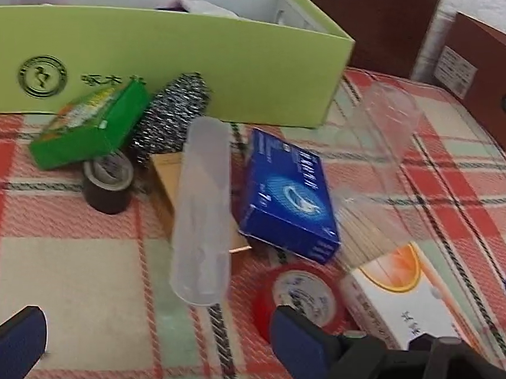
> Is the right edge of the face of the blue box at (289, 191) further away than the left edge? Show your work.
Normal (right, down, forward): x=0.44, y=-0.77, z=-0.46
Result: Yes.
